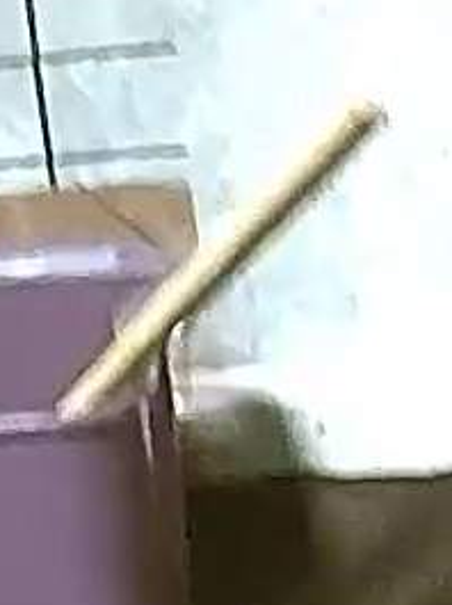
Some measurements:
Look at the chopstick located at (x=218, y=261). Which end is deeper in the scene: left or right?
Left.
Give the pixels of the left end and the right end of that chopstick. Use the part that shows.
(x=60, y=421) and (x=378, y=107)
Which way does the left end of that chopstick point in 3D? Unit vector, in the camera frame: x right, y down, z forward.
[-0.52, 0.51, 0.68]
